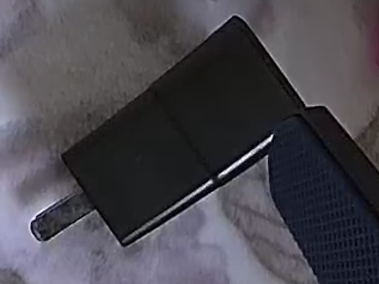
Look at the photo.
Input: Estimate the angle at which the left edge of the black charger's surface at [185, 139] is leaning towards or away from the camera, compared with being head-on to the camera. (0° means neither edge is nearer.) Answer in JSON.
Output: {"direction": "towards", "degrees": 4}
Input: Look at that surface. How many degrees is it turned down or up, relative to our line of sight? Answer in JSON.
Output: {"direction": "down", "degrees": 1}
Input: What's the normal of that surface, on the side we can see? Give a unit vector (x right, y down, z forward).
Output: x=0.08, y=0.01, z=-1.00
